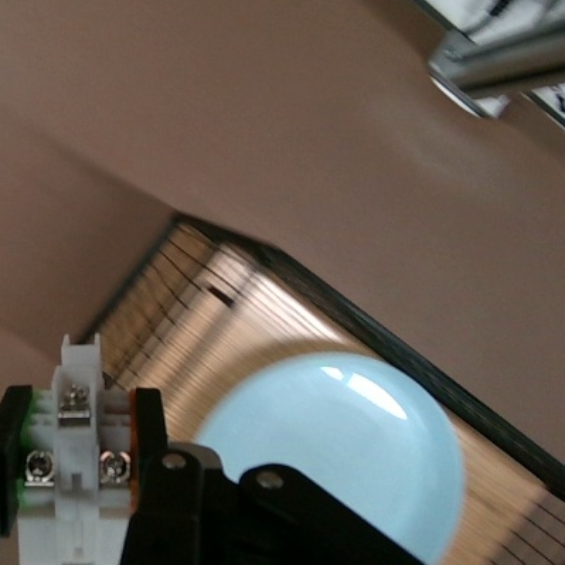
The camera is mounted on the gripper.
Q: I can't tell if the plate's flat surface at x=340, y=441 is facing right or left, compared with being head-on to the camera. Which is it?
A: Right
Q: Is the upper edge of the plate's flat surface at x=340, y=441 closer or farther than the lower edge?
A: Closer
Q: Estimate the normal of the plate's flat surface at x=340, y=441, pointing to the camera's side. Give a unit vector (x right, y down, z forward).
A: (0.32, 0.23, -0.92)
